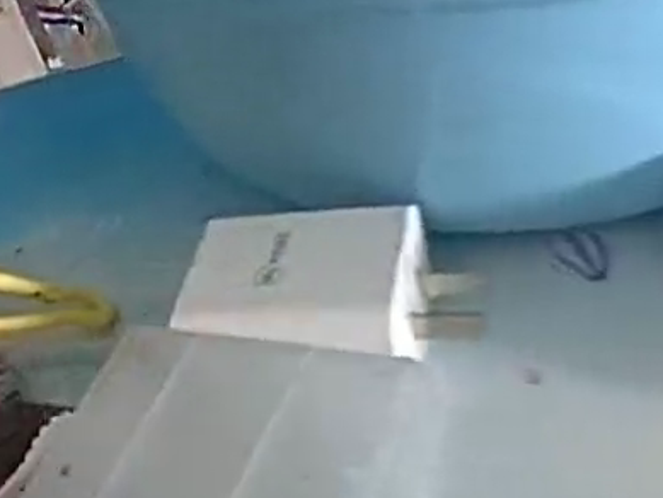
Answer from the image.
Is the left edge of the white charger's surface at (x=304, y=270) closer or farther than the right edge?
farther
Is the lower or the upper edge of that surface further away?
the upper edge
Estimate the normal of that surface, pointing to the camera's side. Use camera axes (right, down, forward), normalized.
(-0.20, -0.76, -0.61)
